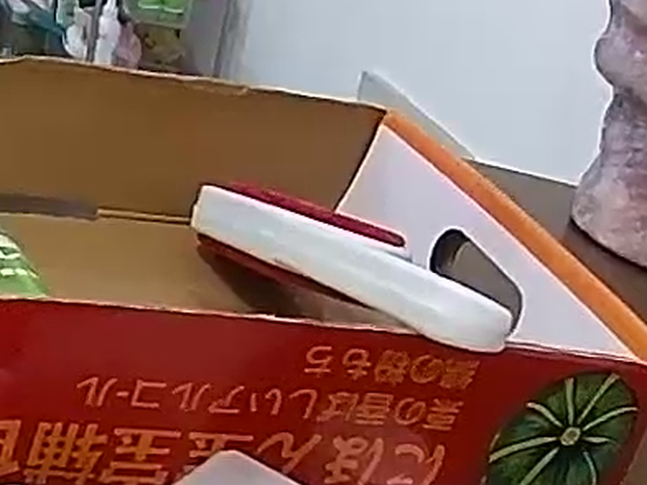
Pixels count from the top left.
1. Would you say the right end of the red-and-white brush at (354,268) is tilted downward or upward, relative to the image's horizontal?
Down.
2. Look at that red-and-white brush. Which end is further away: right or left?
Left.
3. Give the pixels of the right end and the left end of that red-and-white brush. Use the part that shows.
(508,341) and (195,201)
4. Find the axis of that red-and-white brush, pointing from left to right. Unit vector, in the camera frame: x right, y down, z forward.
(0.42, 0.16, -0.89)
